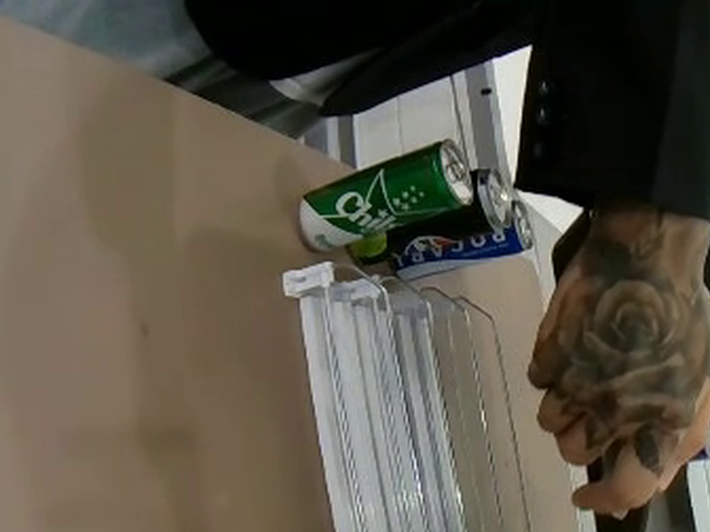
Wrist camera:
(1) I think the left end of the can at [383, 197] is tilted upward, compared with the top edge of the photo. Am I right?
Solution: No
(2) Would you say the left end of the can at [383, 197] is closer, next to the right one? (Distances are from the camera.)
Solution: No
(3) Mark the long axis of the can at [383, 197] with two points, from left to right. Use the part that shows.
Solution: [301, 233] and [465, 165]
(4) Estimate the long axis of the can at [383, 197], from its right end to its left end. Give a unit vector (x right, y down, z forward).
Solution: [-0.80, 0.31, 0.51]
